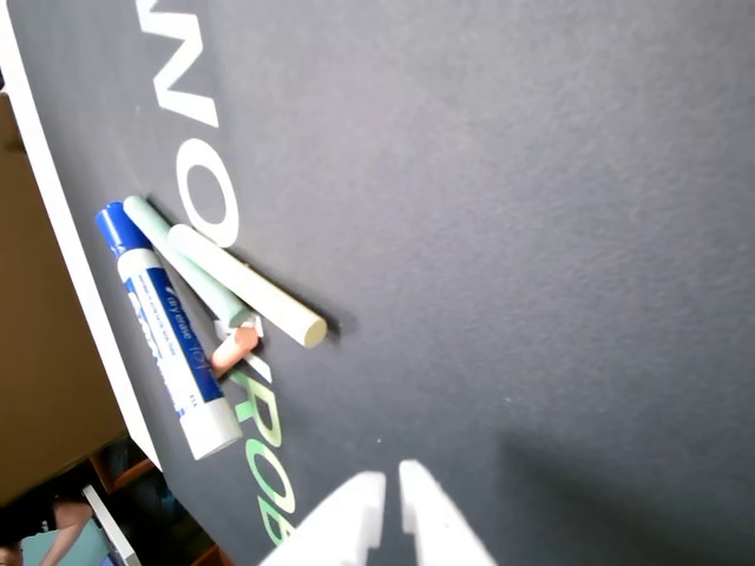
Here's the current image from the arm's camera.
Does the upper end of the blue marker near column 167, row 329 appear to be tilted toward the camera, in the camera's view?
No
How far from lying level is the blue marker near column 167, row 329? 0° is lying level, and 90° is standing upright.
6 degrees
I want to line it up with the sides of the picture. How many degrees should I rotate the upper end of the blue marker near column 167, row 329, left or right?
Turn it 24 degrees right
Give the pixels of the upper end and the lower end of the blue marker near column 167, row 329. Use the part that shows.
column 111, row 203 and column 220, row 448
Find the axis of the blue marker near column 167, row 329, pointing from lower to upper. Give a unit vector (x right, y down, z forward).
x=-0.50, y=-0.83, z=0.25
